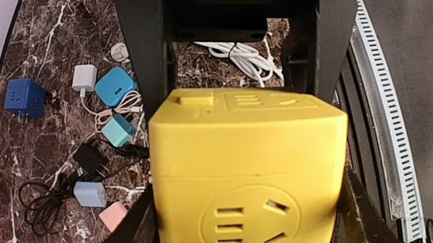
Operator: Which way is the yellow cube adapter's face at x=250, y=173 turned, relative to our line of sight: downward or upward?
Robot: Downward.
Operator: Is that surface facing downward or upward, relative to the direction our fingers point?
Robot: Upward.
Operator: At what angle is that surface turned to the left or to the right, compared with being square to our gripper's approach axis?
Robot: 4° to the right.
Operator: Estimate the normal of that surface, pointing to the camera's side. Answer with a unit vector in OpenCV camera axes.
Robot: x=0.04, y=0.28, z=-0.96
